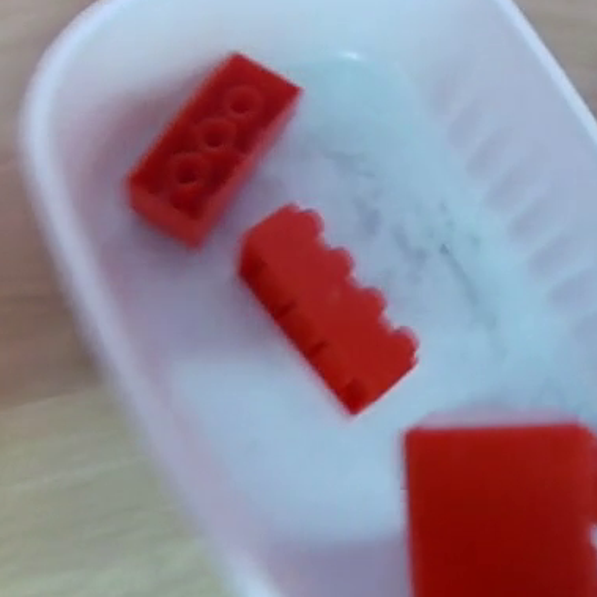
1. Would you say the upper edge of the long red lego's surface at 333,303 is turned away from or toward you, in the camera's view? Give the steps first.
Normal (right, down, forward): (0.19, -0.32, -0.93)
Result: away from me
